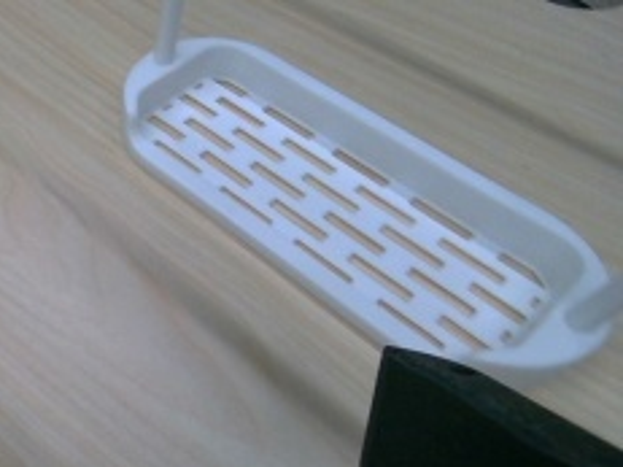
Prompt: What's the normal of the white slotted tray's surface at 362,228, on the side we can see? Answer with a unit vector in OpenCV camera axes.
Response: (0.30, -0.61, -0.73)

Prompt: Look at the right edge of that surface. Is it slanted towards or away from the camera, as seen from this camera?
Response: away

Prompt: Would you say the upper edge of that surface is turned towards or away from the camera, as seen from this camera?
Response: away

